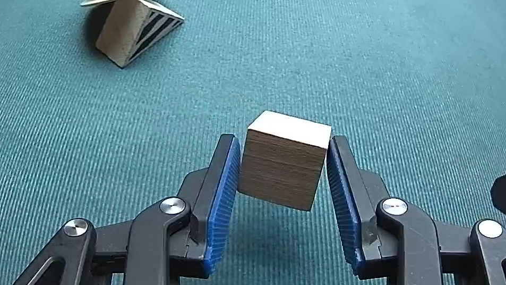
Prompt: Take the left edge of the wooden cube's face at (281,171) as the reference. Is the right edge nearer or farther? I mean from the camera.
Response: nearer

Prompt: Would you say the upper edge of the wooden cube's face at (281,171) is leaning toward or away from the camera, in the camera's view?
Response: toward

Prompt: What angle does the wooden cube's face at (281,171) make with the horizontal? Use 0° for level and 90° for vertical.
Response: 54°

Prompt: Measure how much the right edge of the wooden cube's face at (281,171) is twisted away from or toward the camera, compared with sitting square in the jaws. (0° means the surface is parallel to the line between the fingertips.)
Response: toward by 12°

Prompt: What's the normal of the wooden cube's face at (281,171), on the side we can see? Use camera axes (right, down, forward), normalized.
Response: [-0.27, 0.35, -0.90]

